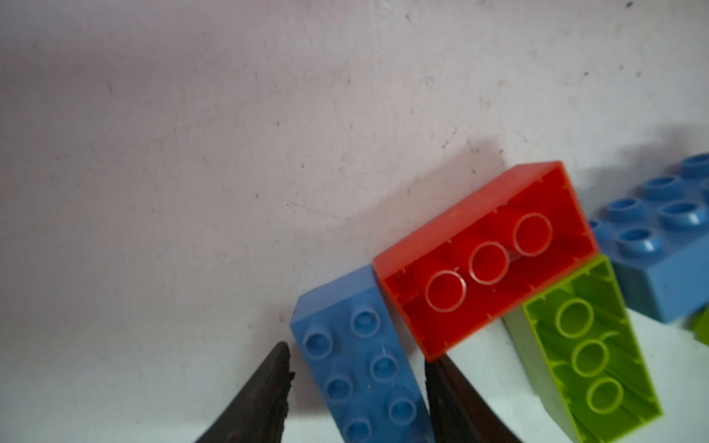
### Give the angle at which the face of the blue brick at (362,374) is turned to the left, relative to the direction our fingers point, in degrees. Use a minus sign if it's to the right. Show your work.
Normal (right, down, forward): [0.05, 0.14, -0.99]
Fingers: [0.00, -0.46, 0.89]
Result: -3

